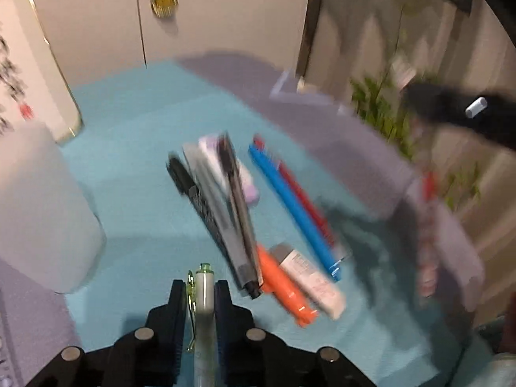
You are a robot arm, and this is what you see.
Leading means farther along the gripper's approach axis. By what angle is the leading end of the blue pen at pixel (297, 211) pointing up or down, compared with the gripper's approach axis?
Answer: up by 42 deg
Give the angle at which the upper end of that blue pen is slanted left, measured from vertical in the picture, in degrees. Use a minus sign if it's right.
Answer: 33
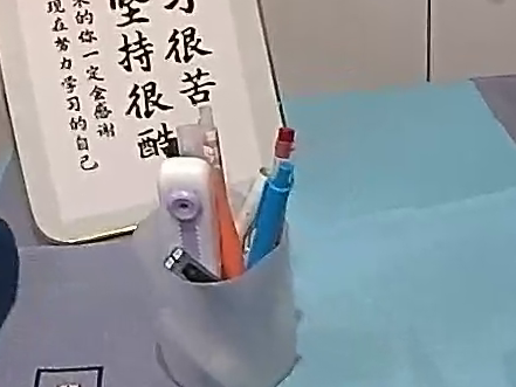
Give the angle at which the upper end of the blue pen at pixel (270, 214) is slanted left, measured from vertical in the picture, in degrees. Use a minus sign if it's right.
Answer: -17
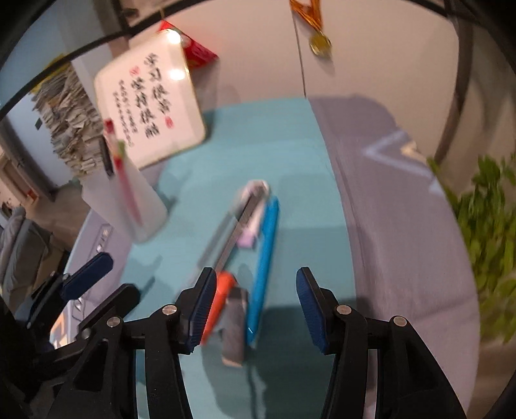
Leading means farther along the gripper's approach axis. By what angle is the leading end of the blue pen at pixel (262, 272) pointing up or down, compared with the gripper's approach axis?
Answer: up by 43 deg
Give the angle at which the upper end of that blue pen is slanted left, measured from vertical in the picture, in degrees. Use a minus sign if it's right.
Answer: -10
